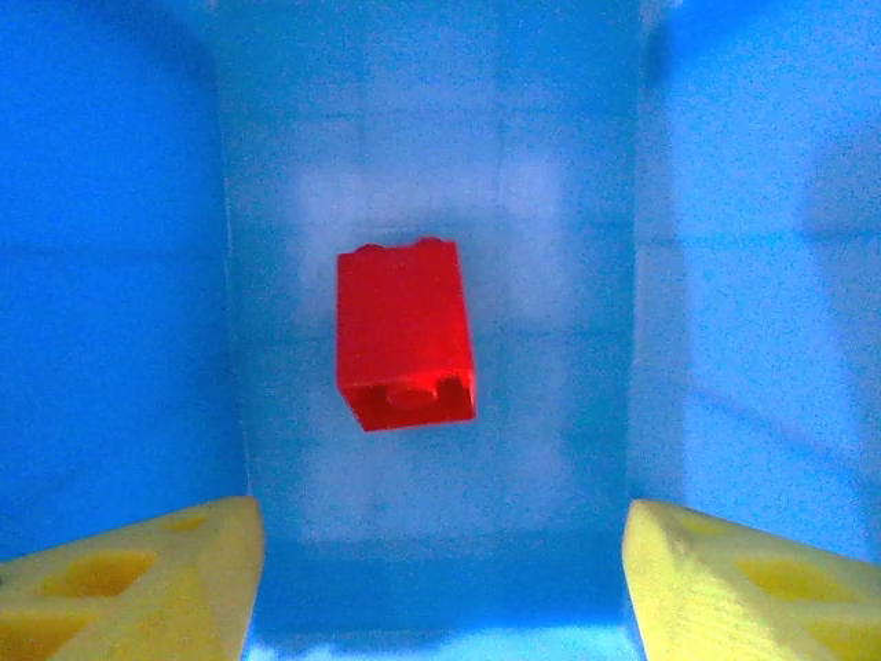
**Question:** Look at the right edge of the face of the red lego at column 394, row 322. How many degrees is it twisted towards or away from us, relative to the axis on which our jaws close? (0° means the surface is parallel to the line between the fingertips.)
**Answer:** towards by 2 degrees

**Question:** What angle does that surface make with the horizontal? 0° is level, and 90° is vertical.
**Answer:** 35 degrees

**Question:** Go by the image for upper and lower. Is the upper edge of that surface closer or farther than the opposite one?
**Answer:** farther

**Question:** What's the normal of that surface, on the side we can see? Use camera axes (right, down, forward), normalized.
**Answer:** (-0.04, -0.44, -0.90)

